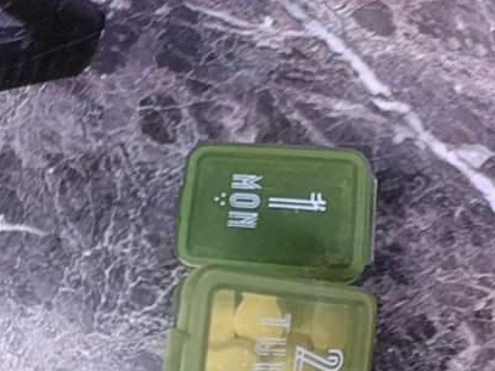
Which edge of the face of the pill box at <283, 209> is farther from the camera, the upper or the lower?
Upper.
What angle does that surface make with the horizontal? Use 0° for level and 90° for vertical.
2°.
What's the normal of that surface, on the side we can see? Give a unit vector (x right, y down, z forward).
[-0.11, -0.28, -0.95]
